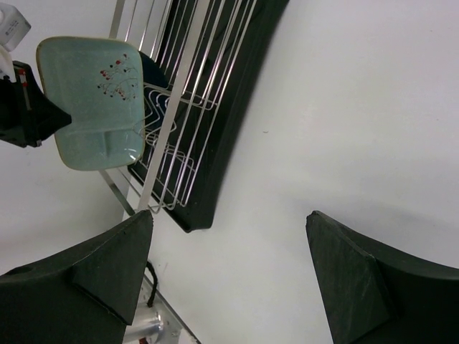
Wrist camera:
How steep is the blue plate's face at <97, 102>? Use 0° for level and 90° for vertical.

83 degrees

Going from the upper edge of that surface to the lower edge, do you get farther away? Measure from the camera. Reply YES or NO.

YES

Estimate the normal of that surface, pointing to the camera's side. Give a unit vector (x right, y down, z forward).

[0.49, 0.40, -0.77]

